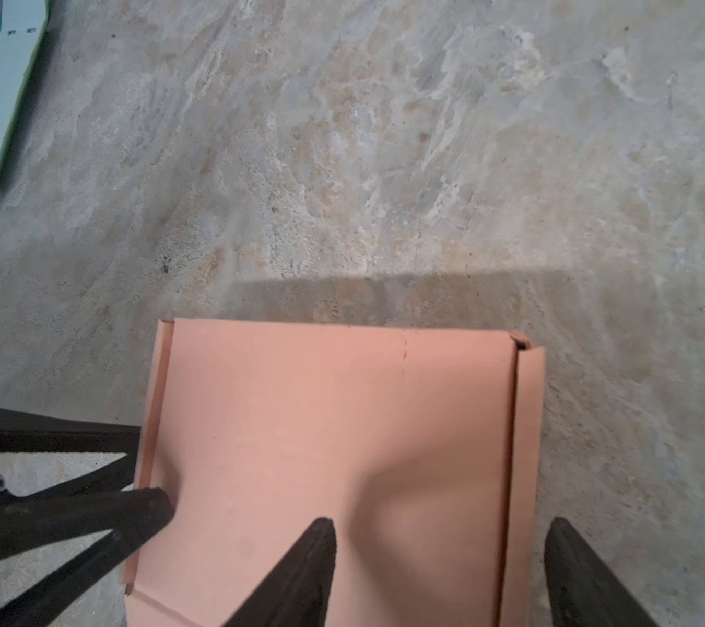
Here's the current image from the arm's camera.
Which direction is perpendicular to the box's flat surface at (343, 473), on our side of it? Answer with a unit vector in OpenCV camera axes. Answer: [-0.58, -0.16, -0.80]
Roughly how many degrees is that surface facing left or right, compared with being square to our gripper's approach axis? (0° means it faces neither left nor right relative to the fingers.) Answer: 27 degrees left.
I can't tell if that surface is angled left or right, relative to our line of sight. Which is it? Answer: Left.
